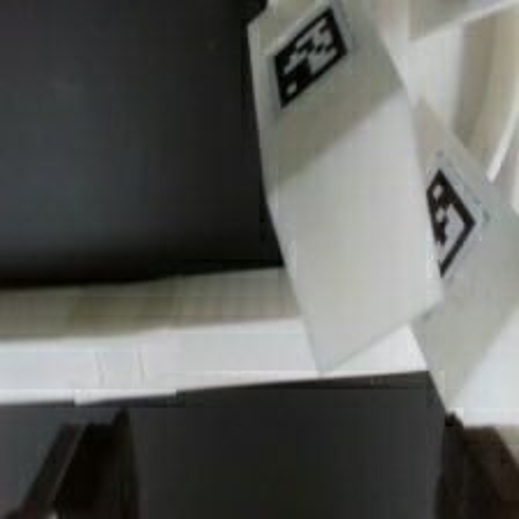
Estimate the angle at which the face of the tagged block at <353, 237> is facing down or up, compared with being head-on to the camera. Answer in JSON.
{"direction": "down", "degrees": 26}
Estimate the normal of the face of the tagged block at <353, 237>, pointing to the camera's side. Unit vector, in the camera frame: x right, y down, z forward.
[-0.01, 0.45, -0.89]
